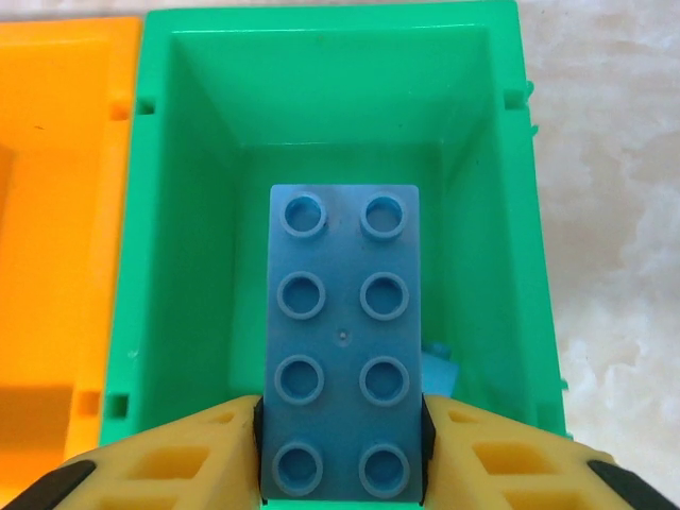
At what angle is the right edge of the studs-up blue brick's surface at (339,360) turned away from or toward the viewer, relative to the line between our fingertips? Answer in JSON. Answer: {"direction": "toward", "degrees": 2}
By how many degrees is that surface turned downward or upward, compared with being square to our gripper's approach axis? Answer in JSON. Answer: {"direction": "up", "degrees": 34}
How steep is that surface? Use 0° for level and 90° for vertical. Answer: 2°.
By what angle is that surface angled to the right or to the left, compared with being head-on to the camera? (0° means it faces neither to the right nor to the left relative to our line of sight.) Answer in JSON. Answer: {"direction": "left", "degrees": 2}
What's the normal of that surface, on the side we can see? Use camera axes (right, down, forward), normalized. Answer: (-0.03, -0.15, -0.99)
